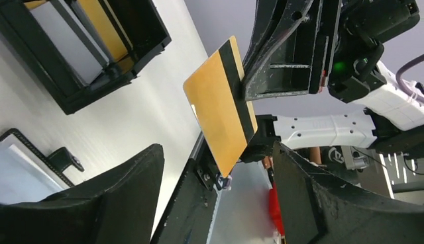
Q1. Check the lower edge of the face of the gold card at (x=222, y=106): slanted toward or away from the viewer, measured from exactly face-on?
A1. away

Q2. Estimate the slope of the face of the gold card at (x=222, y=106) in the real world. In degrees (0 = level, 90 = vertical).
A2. 27°

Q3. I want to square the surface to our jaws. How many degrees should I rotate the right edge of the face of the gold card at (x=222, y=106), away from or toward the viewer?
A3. turn it toward the viewer by 52°

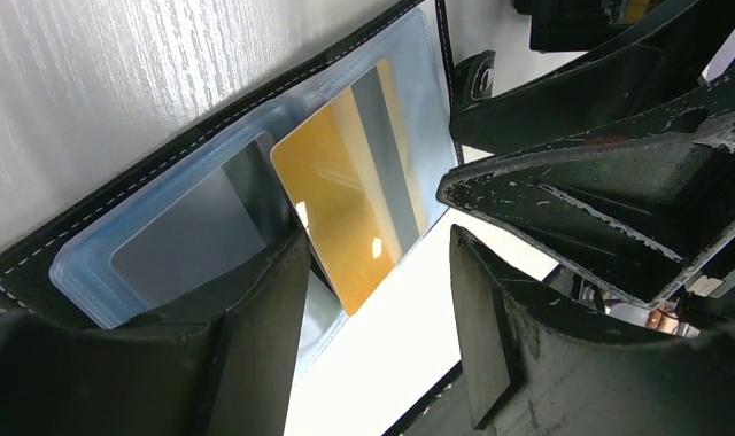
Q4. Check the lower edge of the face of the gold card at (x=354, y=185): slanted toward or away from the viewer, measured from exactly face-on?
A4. away

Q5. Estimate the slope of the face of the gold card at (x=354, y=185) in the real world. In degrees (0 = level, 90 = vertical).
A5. 6°

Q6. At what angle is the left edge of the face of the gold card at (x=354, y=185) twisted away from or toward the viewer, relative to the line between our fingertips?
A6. toward by 50°

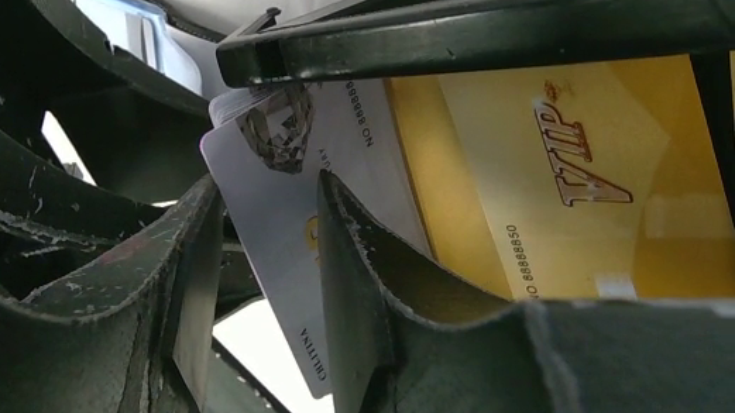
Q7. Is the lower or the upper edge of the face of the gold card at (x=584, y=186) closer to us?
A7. upper

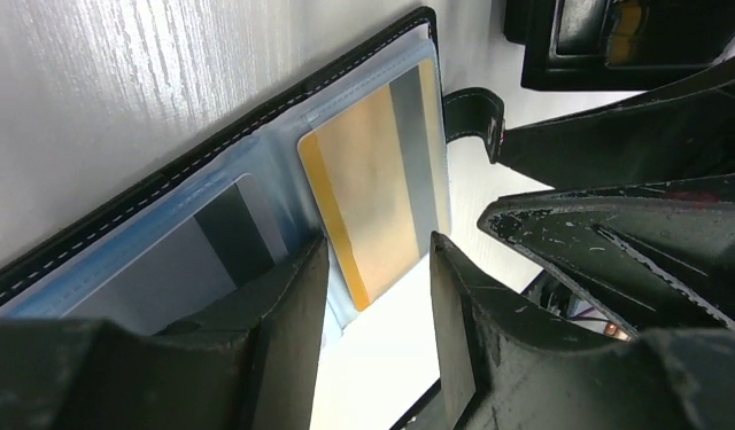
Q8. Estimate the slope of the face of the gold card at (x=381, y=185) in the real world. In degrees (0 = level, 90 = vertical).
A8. 2°

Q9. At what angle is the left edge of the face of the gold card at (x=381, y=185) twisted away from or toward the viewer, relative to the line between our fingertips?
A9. toward by 46°

